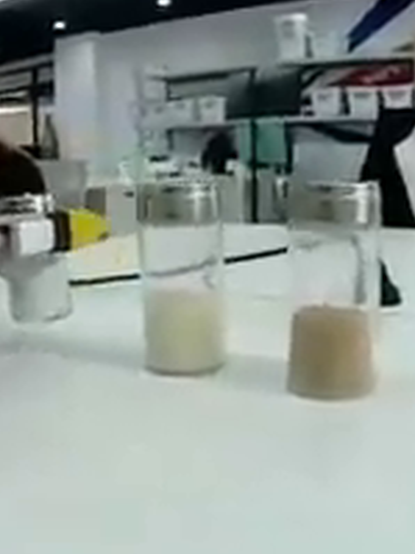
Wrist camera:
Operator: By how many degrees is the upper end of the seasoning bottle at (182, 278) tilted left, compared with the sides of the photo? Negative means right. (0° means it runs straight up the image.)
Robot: 3
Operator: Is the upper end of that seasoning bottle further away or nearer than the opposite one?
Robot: nearer
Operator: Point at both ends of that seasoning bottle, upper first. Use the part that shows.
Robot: (176, 181) and (187, 375)
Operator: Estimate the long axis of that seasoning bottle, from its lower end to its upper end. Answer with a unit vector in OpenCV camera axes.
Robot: (-0.05, -0.98, -0.21)
